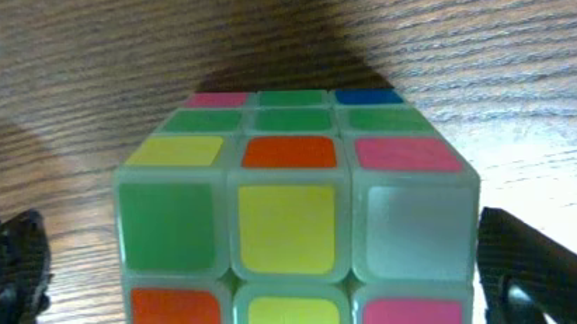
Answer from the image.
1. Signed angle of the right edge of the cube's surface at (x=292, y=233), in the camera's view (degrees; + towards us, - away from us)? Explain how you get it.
Normal (right, down, forward): [-0.03, 0.36, -0.93]
Result: 1
